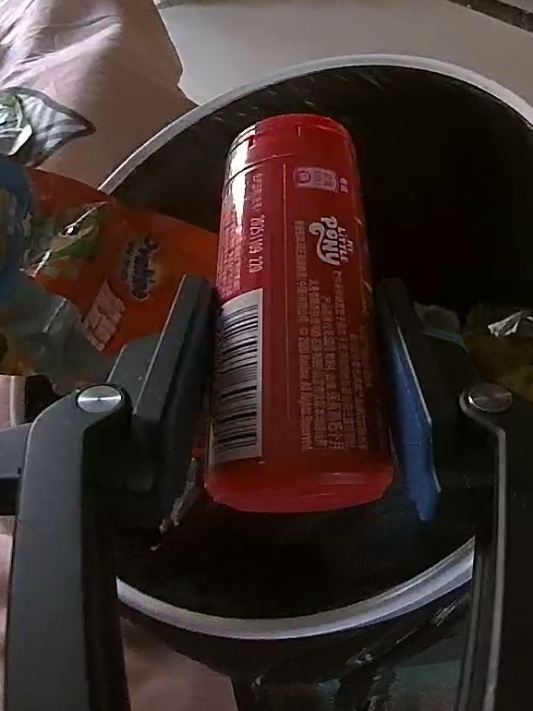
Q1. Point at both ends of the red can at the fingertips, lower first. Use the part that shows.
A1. (304, 511) and (285, 115)

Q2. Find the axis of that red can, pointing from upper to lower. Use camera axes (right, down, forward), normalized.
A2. [0.02, 0.94, -0.34]

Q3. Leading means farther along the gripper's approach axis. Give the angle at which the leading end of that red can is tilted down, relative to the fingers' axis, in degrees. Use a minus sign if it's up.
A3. -34

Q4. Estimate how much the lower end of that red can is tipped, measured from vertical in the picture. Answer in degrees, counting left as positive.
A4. -3

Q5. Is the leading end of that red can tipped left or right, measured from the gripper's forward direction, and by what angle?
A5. 3° left.

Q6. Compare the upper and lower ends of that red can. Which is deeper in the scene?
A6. Upper.

